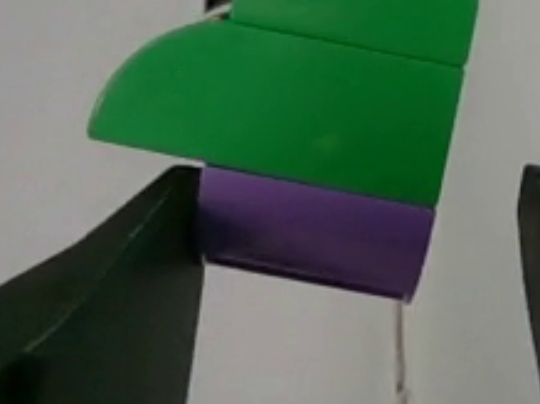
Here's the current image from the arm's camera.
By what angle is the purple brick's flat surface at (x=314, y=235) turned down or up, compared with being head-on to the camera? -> Down by 36°.
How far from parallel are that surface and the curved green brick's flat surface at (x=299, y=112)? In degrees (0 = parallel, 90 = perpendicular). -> 20°.
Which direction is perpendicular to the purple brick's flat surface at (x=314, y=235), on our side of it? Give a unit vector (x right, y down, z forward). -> [-0.20, 0.56, -0.80]
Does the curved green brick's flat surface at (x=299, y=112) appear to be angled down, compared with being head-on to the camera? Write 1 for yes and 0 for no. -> 1
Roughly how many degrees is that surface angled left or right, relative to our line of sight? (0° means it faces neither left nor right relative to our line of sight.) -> Left by 7°.
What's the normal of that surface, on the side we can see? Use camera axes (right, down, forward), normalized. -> [-0.15, 0.26, -0.96]
